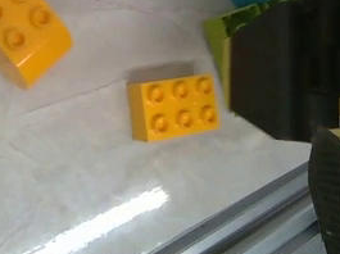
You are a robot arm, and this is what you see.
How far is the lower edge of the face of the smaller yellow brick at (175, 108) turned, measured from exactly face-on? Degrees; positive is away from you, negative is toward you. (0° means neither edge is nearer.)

2

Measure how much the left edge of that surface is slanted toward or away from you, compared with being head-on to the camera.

29° toward

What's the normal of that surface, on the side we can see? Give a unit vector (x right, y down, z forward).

[0.47, 0.07, -0.88]

